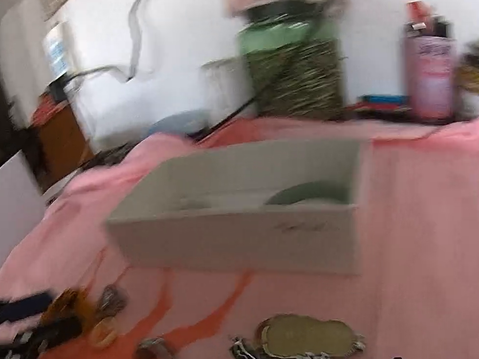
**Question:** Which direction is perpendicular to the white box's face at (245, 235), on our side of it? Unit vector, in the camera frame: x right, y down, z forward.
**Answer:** (-0.37, 0.49, -0.79)

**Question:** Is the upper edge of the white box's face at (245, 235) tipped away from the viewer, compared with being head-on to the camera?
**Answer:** no

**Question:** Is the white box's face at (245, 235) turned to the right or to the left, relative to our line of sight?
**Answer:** left

